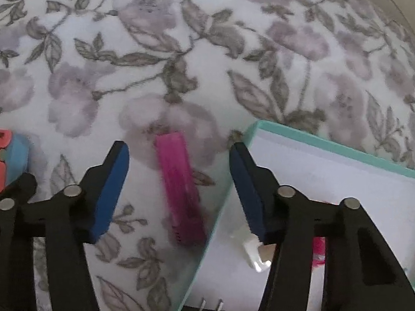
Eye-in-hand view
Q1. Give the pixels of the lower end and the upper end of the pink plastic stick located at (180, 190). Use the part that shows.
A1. (192, 246) and (168, 133)

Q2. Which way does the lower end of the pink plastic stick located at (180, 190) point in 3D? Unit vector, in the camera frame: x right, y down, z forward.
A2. [0.23, 0.97, -0.11]

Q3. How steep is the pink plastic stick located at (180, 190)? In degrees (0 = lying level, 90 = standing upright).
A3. 1°

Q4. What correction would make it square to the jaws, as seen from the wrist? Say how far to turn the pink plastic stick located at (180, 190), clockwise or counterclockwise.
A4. Turn it 15° clockwise

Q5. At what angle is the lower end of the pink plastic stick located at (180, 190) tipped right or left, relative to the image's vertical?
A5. 12° right

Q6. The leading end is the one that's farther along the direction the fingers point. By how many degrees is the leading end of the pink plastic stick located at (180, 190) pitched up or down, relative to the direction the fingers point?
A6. 50° up

